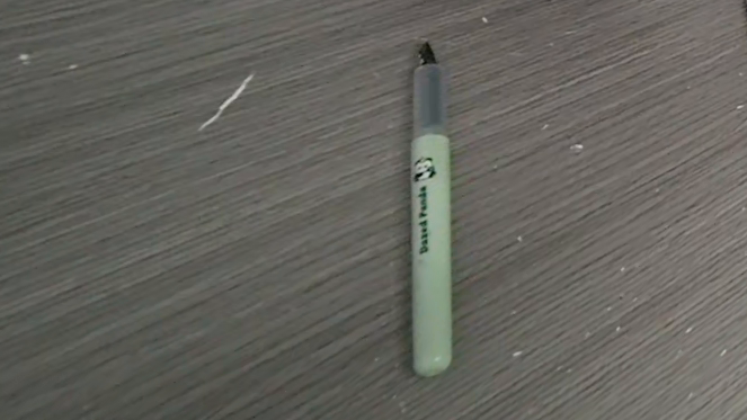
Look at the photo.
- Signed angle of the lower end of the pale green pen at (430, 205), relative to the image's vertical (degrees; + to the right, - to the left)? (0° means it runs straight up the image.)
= 1
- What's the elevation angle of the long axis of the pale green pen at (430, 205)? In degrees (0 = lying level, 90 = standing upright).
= 1°
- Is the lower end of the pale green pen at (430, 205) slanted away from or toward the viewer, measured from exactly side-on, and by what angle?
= 28° toward the viewer
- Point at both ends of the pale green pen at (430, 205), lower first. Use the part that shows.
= (432, 375) and (428, 44)
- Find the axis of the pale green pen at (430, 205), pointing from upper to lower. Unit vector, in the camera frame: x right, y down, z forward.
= x=0.04, y=0.89, z=-0.46
